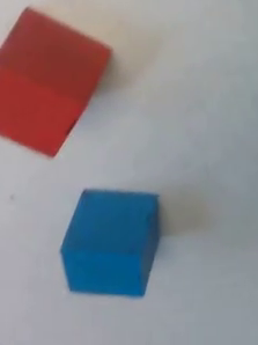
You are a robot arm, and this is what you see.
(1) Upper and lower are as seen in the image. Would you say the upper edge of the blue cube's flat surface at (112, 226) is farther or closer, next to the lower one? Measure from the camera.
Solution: farther
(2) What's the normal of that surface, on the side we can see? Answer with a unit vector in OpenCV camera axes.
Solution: x=-0.08, y=-0.66, z=-0.74
